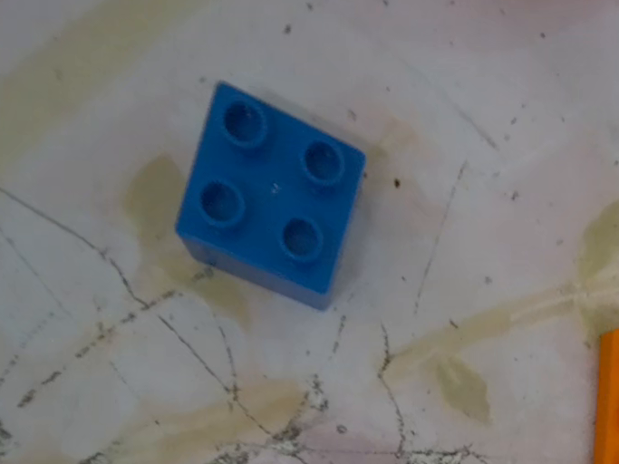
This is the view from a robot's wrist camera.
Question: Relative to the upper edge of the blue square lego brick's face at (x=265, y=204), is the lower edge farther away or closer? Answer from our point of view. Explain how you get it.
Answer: Normal (right, down, forward): x=0.05, y=-0.30, z=-0.95
Result: Closer.

